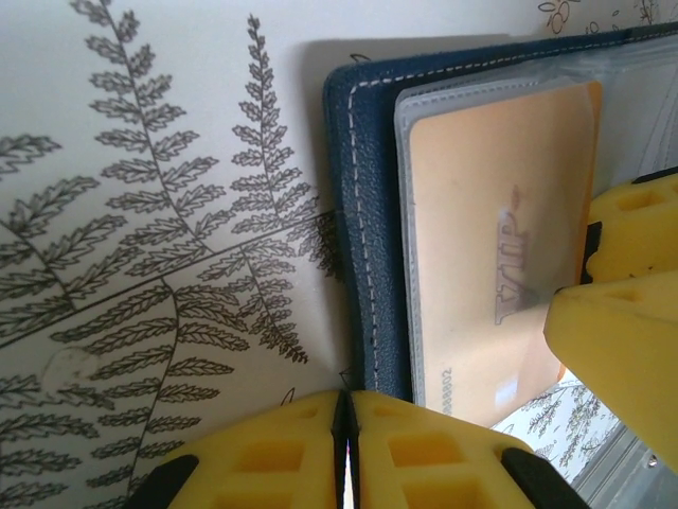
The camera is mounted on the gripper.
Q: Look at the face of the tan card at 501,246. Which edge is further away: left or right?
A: right
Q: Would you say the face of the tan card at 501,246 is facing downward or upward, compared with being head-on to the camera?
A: down
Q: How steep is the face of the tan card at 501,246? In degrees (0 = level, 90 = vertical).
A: 6°
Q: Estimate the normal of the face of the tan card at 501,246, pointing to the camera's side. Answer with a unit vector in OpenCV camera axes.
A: x=0.50, y=0.30, z=-0.81
